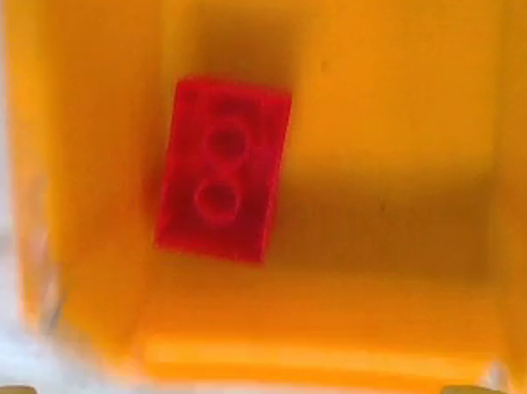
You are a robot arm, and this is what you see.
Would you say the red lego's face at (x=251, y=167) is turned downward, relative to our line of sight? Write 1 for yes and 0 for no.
1
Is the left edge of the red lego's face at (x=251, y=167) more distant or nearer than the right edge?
More distant.
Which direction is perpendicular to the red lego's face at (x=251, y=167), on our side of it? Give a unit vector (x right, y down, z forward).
[-0.20, 0.25, -0.95]
